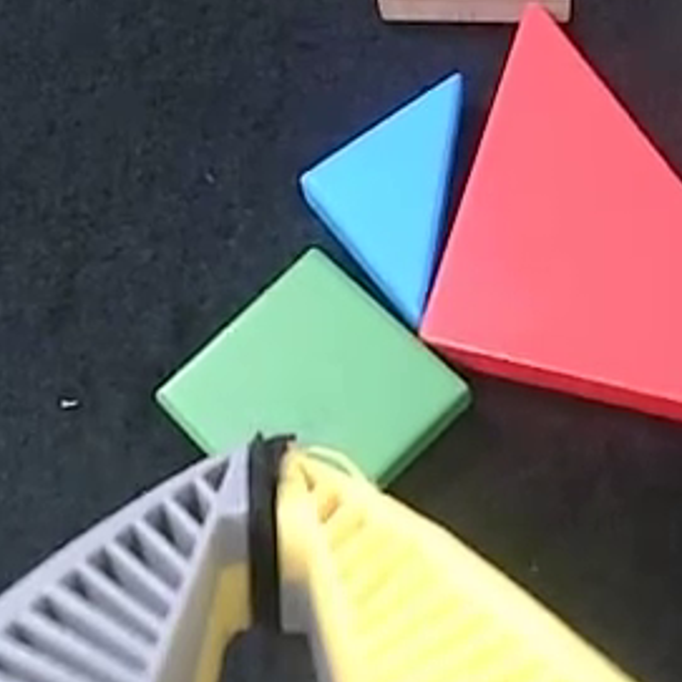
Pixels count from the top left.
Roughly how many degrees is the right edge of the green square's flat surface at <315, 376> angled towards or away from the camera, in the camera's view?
Towards by 11 degrees
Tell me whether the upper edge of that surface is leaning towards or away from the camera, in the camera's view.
Away
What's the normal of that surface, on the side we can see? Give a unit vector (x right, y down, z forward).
[-0.17, -0.33, -0.93]
